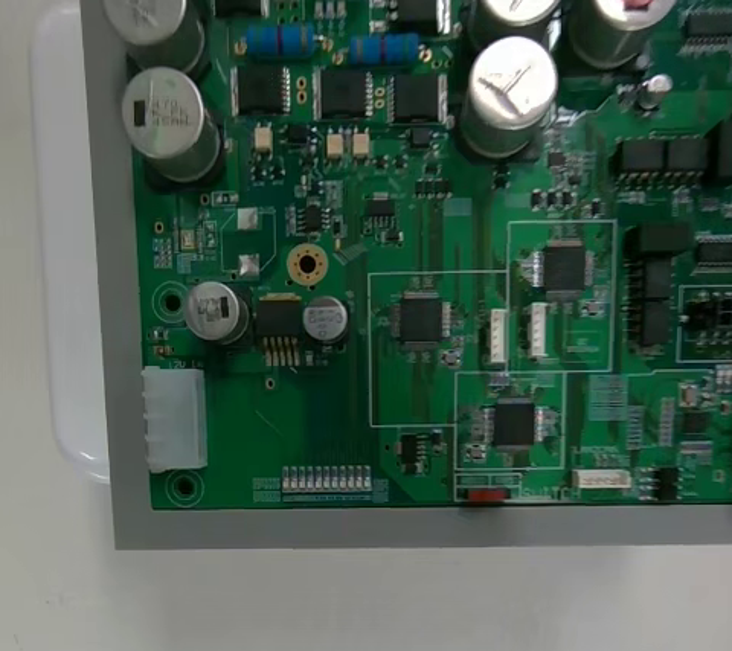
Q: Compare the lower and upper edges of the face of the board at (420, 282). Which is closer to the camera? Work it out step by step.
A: Normal (right, down, forward): (-0.02, -0.11, -0.99)
Result: lower
